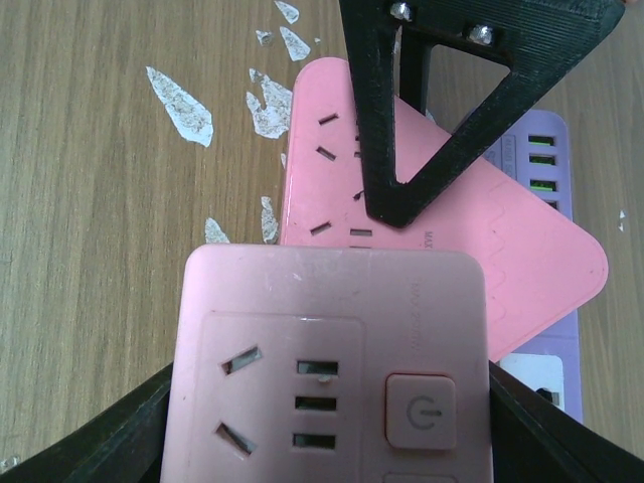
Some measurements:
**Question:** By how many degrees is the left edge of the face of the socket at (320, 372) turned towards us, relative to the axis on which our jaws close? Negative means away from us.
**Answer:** -1

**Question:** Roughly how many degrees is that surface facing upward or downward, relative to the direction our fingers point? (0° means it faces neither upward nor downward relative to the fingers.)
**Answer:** up by 39°

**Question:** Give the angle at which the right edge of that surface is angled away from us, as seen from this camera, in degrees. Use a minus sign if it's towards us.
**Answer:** -2

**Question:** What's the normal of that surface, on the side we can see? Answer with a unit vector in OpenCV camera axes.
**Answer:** [-0.04, -0.23, -0.97]

